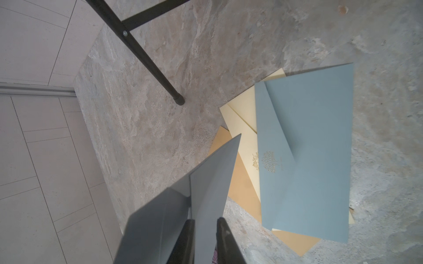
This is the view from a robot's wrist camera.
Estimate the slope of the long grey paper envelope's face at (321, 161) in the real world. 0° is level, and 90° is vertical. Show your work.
Normal (right, down, forward): (-0.48, 0.16, -0.86)
Up: (-0.50, 0.16, -0.85)
Result: 1°
